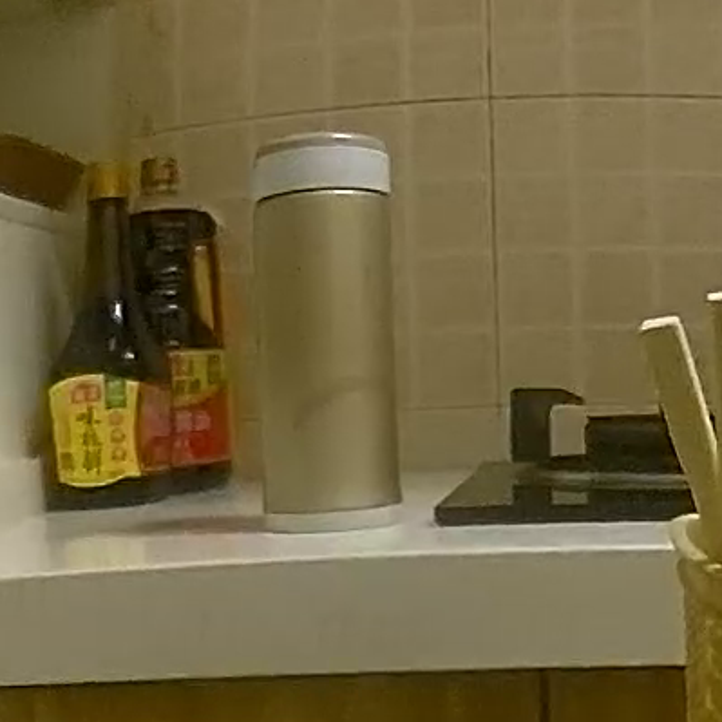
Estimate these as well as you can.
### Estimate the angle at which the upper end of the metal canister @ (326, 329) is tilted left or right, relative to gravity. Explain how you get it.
Ends: upper (328, 133); lower (328, 526)
Axis, lower to upper (right, down, forward): [-0.01, -1.00, 0.06]
Up: [-0.07, -1.00, 0.01]
Result: 3 deg right.

